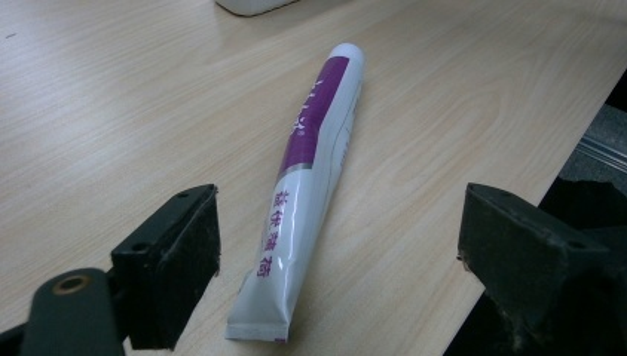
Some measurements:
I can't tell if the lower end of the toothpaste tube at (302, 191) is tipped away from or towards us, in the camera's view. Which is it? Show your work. Ends: lower (250, 345); upper (351, 44)
Axis, upper to lower (right, down, forward): [-0.24, 0.76, -0.61]
Result: Towards us
